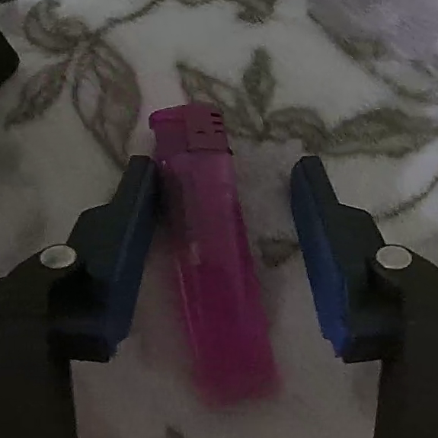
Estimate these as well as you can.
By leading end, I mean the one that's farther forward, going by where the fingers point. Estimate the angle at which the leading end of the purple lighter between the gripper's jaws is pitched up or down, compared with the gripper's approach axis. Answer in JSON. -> {"direction": "up", "degrees": 50}
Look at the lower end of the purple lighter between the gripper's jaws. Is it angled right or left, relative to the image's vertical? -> Right.
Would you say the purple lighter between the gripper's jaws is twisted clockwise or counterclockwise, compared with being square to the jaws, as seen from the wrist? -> Counterclockwise.
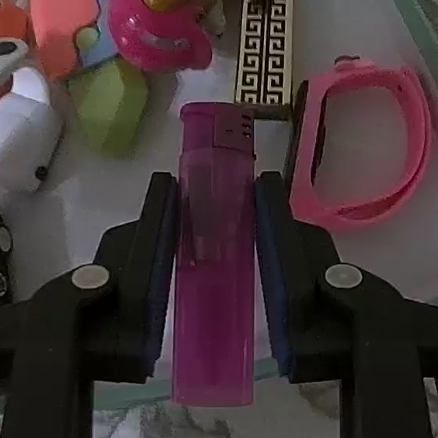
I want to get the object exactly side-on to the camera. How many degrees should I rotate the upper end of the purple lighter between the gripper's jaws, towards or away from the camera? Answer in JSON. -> {"turn": "towards", "degrees": 5}
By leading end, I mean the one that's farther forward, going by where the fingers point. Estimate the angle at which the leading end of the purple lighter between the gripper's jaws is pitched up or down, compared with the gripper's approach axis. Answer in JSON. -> {"direction": "up", "degrees": 47}
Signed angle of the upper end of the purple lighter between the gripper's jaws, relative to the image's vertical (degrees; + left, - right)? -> -1
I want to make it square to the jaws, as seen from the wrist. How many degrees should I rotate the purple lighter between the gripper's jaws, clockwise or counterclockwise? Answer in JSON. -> {"turn": "counterclockwise", "degrees": 1}
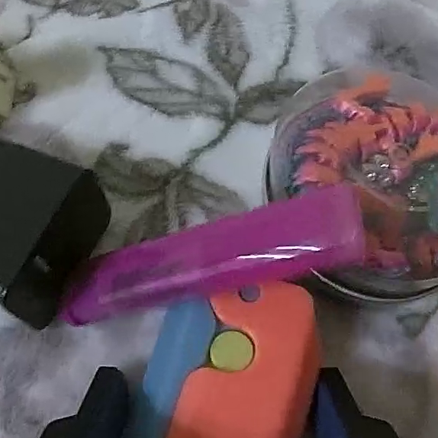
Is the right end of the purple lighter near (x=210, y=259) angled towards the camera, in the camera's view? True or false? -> True.
